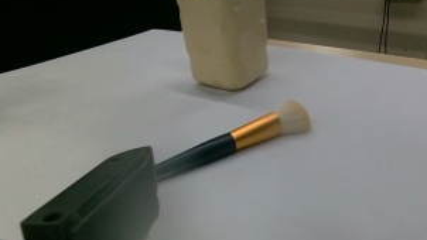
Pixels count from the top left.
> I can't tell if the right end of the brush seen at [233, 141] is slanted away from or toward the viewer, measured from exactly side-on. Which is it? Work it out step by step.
Ends: right [307, 112]; left [154, 173]
Axis, left to right (right, down, forward): [0.92, -0.34, 0.21]
Result: Away from the viewer
